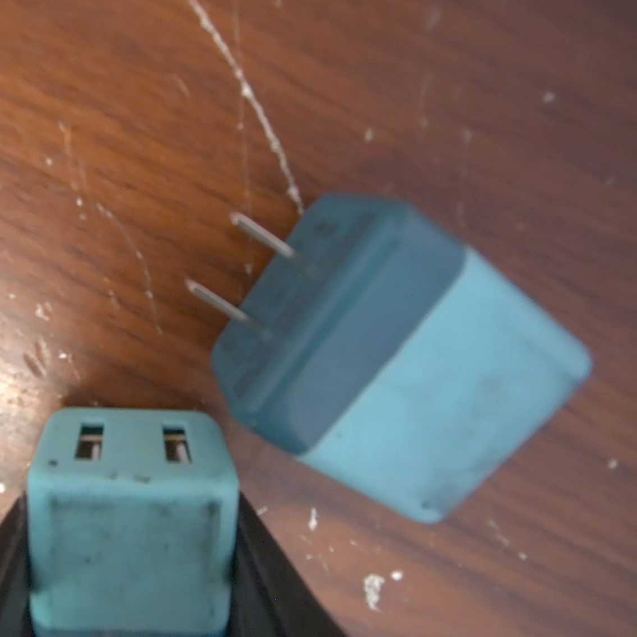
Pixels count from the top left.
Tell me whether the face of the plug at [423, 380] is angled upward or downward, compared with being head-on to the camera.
Down

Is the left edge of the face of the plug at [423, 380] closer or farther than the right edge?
Closer

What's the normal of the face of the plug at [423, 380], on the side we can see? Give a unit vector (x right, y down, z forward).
[0.45, 0.35, -0.83]

